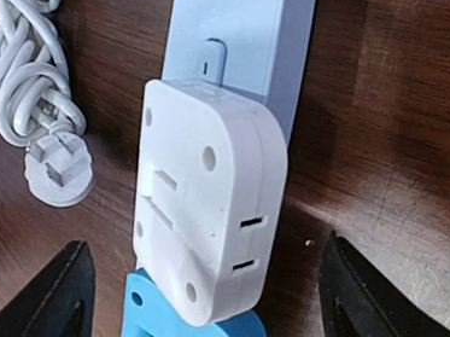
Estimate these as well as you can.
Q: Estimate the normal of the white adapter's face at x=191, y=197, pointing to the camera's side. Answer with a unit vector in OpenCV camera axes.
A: (-0.81, 0.10, -0.58)
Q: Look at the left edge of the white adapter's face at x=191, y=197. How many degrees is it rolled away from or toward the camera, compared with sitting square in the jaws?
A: 57° away
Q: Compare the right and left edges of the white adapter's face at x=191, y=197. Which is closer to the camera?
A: Right
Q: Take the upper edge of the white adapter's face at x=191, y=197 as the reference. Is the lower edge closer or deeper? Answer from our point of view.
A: Deeper
